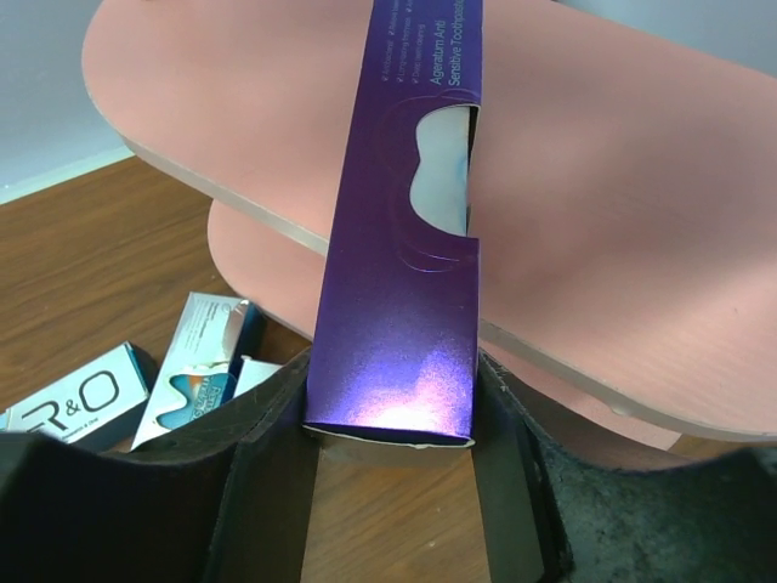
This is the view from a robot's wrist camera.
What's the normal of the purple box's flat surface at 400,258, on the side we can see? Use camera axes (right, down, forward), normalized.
[-0.01, -0.40, -0.92]

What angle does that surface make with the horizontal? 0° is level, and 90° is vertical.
2 degrees.

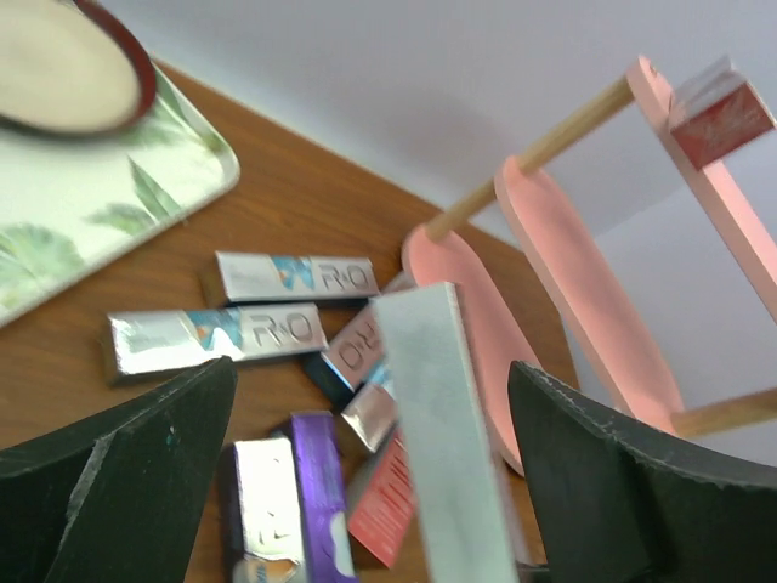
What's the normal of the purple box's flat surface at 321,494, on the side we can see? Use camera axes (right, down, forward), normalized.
[0.61, -0.43, -0.67]

